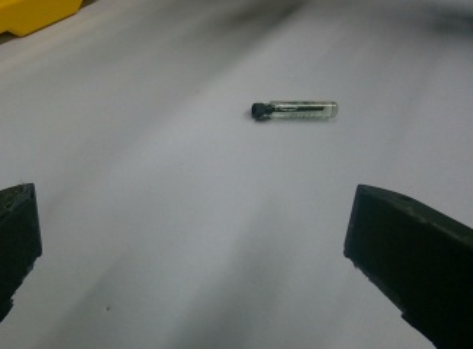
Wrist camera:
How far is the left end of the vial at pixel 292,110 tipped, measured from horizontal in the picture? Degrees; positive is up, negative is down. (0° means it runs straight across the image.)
0
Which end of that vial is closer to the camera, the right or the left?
Left.
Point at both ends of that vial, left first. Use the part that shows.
252,111 and 337,110
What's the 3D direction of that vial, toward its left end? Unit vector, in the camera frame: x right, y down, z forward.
[-0.94, 0.04, -0.34]
